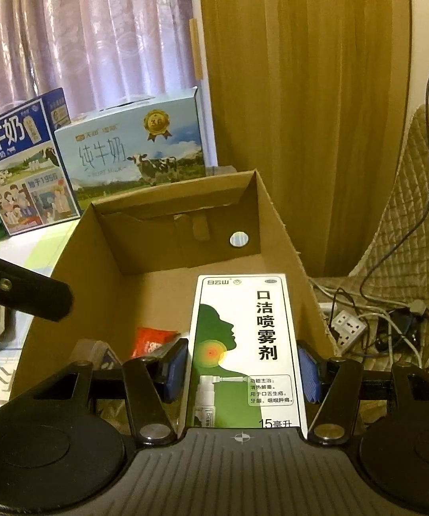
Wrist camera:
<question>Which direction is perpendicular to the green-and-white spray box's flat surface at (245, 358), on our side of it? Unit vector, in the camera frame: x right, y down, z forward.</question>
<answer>[-0.11, -0.75, -0.65]</answer>
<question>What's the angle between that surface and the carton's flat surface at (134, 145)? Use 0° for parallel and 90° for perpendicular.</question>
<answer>88 deg</answer>
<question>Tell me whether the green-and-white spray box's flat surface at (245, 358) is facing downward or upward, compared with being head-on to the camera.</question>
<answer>upward</answer>
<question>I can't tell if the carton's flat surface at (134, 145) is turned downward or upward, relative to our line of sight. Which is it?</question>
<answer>downward</answer>
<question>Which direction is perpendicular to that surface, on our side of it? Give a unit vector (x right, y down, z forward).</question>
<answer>[0.02, 0.62, -0.78]</answer>
